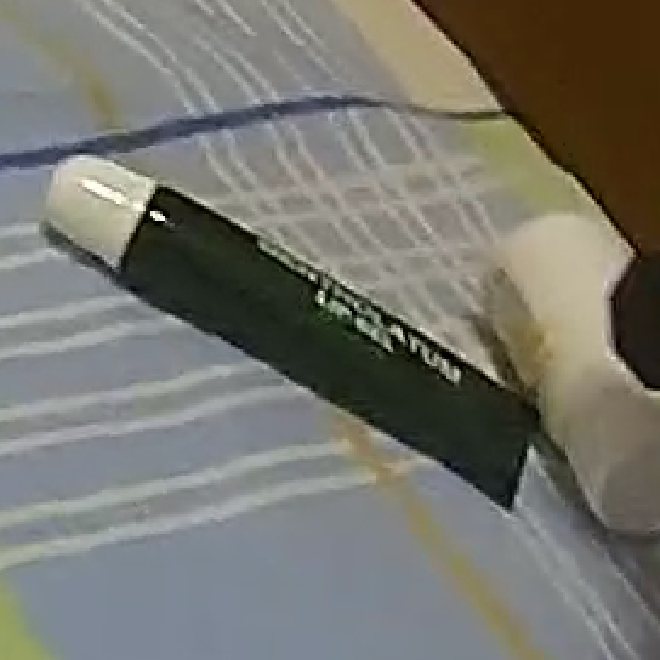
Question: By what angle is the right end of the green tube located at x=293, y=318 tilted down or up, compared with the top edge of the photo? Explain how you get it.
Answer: Ends: right x=532, y=467; left x=45, y=183
Result: Down by 30 degrees.

